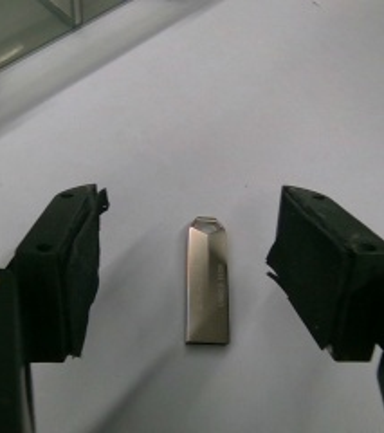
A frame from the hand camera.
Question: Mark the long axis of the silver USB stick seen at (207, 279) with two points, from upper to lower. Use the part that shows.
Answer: (206, 217) and (207, 343)

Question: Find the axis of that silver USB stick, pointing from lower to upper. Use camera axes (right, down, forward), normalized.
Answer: x=0.01, y=-0.89, z=0.45

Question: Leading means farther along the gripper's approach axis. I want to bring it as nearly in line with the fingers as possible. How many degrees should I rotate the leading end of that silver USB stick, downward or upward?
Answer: turn it down by 46 degrees

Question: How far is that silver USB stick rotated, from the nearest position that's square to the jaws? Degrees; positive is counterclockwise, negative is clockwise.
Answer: -3

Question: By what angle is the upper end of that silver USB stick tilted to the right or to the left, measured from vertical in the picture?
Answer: 0 degrees

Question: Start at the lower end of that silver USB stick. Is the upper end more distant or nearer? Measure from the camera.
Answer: more distant

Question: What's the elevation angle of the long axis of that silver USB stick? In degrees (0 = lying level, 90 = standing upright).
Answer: 1 degree

